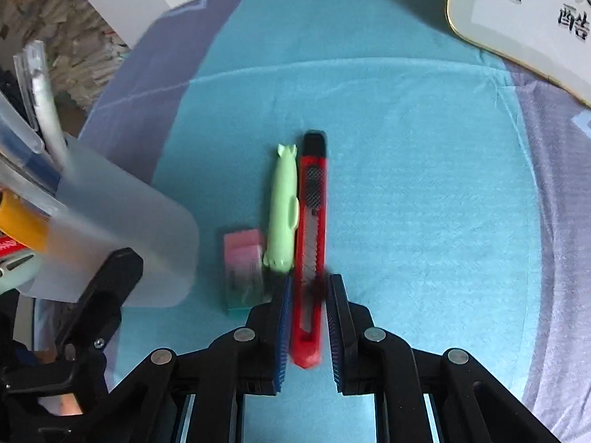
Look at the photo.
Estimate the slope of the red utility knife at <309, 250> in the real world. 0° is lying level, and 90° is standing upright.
0 degrees
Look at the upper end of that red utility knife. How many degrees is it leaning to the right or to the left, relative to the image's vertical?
right by 3 degrees
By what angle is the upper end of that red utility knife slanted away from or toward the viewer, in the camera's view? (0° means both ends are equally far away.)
away by 11 degrees
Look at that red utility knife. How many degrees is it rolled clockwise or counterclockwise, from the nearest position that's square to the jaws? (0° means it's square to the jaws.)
CW by 3 degrees
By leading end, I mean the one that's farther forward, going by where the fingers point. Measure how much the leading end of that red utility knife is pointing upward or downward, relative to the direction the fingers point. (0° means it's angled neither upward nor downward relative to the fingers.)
up by 58 degrees
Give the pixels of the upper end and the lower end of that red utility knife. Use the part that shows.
<315, 132> and <304, 367>
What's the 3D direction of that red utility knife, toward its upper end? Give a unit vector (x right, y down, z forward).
(0.06, -0.96, 0.26)
